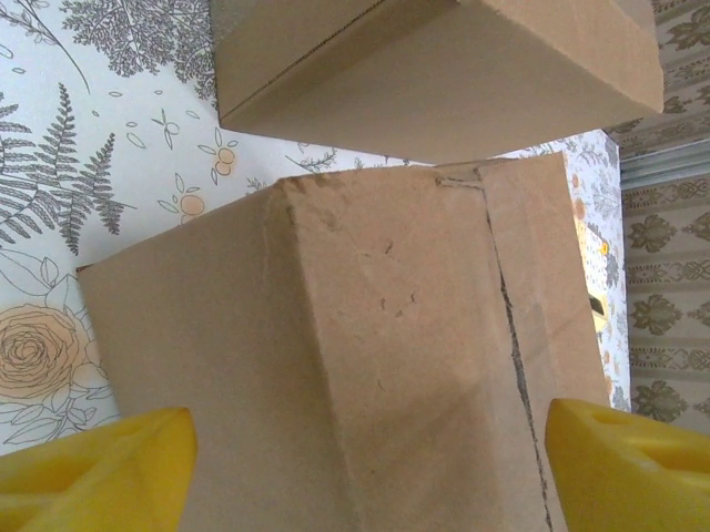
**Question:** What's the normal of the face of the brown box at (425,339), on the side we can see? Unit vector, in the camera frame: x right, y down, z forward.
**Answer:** x=0.67, y=-0.09, z=-0.74

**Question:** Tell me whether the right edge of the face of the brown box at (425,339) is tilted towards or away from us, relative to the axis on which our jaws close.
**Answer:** away

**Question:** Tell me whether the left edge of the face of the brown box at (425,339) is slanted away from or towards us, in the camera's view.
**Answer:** towards

